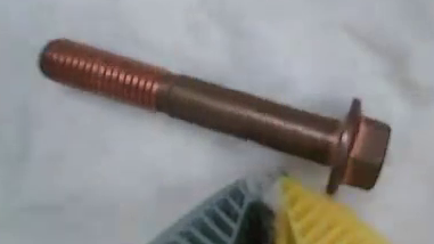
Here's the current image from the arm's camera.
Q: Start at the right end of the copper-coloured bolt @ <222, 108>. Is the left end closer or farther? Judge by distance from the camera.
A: farther
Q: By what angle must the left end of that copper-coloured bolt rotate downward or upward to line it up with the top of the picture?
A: turn it down by 17°
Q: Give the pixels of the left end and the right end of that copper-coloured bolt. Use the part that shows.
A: <40, 52> and <385, 158>
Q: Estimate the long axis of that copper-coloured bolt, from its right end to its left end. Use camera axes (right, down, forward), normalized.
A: x=-0.93, y=-0.30, z=0.22
